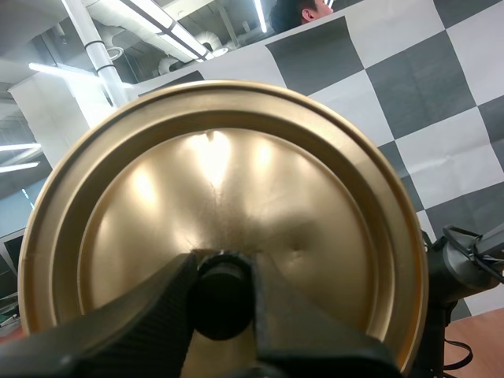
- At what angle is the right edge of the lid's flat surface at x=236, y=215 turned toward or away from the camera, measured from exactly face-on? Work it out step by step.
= Normal (right, down, forward): x=-0.03, y=-0.03, z=-1.00
Result: toward by 4°
